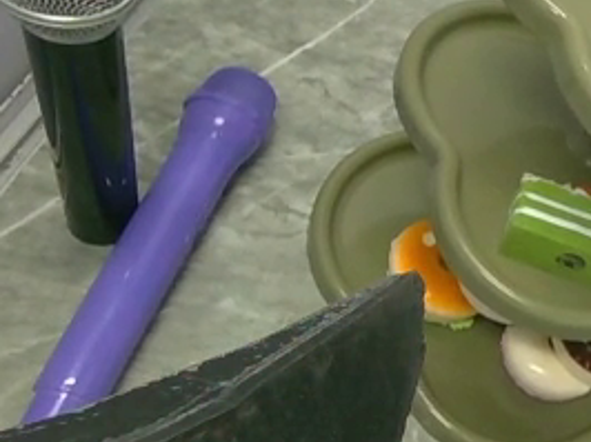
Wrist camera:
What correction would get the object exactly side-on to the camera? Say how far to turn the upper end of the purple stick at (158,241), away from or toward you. Turn it 20 degrees toward me.
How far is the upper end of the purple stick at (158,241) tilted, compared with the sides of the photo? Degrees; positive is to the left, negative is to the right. -29
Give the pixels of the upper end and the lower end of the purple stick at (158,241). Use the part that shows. (252,72) and (51,431)
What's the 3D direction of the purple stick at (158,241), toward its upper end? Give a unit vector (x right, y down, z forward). x=0.36, y=-0.84, z=0.40
